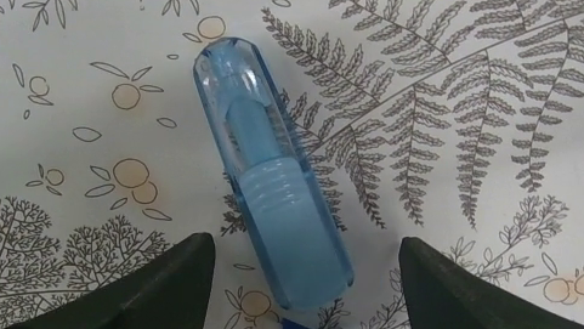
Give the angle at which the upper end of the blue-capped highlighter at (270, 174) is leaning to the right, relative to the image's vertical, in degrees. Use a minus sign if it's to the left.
-22
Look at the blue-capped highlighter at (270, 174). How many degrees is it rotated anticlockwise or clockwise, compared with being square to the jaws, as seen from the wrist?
anticlockwise by 26°
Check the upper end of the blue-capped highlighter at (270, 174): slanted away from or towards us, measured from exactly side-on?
towards
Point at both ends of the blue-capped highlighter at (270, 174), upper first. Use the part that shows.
(215, 40) and (324, 304)
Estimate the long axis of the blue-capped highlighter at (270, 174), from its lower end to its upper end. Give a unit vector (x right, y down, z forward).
[-0.37, -0.92, -0.14]
